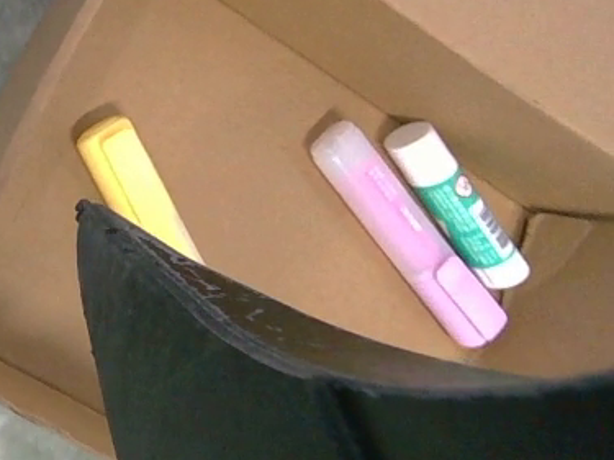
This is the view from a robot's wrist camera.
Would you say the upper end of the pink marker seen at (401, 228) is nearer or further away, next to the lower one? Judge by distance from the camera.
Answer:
Nearer
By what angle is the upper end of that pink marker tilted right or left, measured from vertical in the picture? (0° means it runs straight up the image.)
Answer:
37° left
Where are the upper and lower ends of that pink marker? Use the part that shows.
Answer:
(326, 129) and (487, 342)
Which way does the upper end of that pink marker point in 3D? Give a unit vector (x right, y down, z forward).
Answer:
(-0.49, -0.72, -0.48)
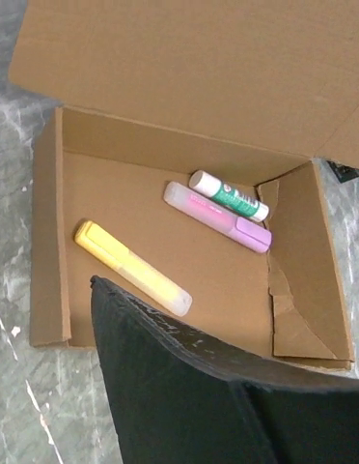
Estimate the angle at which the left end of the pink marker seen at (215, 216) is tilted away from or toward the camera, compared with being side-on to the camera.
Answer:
30° toward the camera
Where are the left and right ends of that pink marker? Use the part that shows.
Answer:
(165, 189) and (270, 246)
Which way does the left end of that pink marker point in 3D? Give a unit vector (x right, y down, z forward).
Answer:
(-0.78, -0.44, -0.45)
